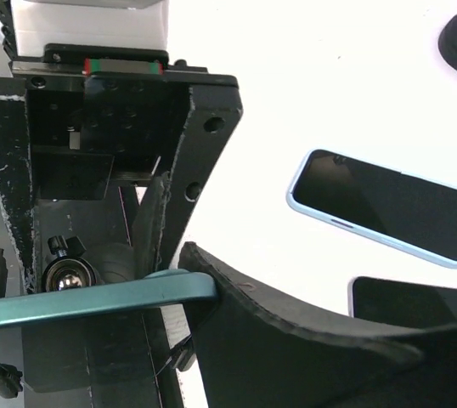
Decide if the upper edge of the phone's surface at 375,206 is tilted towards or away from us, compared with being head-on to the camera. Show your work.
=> Normal (right, down, forward): x=0.09, y=-0.44, z=-0.89
Result: Away from us.
